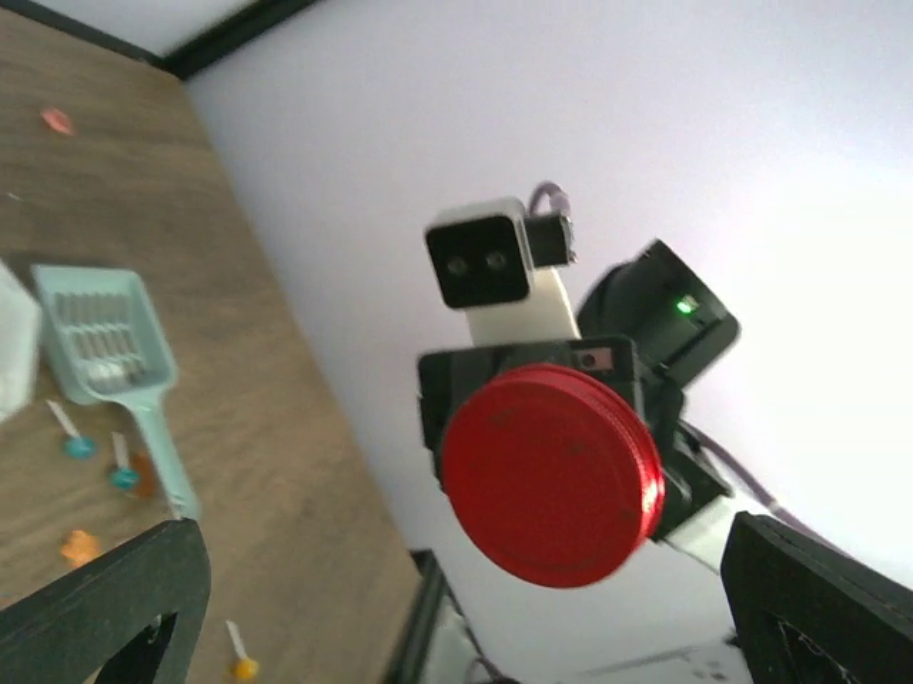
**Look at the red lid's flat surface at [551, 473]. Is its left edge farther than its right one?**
yes

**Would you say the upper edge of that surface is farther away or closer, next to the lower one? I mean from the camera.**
closer

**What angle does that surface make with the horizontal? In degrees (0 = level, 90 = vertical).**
72 deg

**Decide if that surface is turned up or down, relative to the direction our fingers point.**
up

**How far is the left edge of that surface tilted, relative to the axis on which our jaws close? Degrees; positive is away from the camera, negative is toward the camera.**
29

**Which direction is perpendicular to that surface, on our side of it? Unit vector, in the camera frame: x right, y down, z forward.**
x=-0.49, y=0.17, z=-0.86

